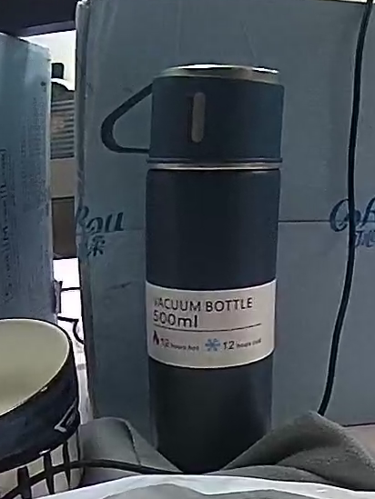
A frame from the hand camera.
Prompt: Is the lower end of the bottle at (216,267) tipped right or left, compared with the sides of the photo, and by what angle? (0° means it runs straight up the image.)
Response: 1° left

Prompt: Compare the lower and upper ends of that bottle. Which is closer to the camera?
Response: upper

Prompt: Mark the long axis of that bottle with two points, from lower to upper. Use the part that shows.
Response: (217,471) and (225,65)

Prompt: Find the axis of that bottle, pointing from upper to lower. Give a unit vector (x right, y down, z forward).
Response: [0.01, 0.99, 0.16]

